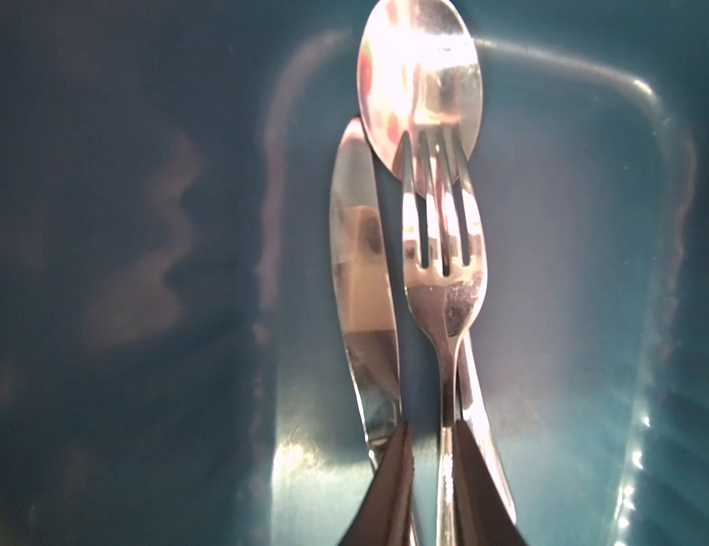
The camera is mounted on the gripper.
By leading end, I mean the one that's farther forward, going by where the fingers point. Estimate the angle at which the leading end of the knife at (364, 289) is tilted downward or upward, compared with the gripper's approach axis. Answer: 70° up
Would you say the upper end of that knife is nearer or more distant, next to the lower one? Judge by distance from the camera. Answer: Nearer
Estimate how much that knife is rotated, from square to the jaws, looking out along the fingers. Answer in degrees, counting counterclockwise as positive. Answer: 6
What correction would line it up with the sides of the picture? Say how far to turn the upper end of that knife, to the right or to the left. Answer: Turn it 7° right
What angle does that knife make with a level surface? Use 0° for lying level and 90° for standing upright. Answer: 2°
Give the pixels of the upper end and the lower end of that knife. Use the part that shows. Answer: (344, 118) and (386, 468)
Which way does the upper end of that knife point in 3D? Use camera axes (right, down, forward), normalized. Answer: (-0.13, -0.99, -0.10)
